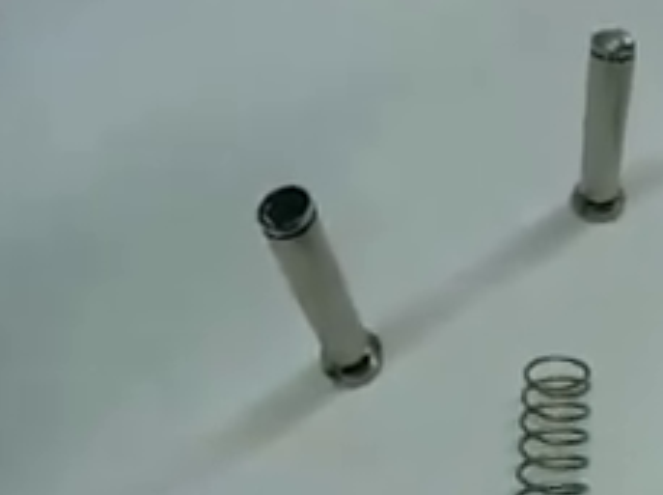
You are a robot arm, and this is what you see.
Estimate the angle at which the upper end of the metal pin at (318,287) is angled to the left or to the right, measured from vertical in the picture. 24° left
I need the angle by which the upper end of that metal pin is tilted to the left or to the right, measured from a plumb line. 1° right
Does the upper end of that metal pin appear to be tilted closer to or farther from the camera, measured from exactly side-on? closer
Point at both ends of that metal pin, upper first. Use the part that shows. (277,189) and (364,384)
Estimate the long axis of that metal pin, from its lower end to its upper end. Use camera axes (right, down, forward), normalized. x=-0.25, y=-0.64, z=-0.73
